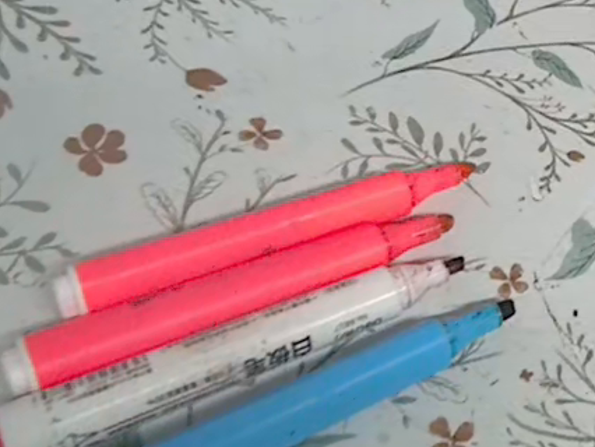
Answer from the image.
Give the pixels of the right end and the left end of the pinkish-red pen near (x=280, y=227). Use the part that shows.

(x=471, y=169) and (x=56, y=294)

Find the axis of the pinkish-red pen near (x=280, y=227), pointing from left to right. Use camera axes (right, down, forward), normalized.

(0.93, -0.27, 0.23)

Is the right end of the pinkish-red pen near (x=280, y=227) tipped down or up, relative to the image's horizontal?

Up

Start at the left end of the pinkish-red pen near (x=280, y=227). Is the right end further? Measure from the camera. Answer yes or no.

Yes

